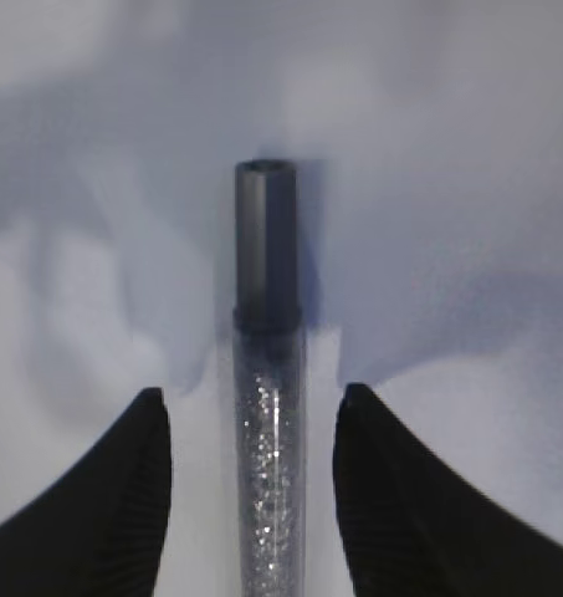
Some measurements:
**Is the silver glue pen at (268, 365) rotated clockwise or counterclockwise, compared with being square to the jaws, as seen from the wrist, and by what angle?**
counterclockwise by 2°

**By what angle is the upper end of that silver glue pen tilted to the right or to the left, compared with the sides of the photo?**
to the left by 1°

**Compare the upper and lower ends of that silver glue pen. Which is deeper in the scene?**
the lower end

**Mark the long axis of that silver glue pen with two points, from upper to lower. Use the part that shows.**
(264, 160) and (273, 596)

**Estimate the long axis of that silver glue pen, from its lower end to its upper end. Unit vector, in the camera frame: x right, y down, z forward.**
[-0.01, -0.93, -0.37]

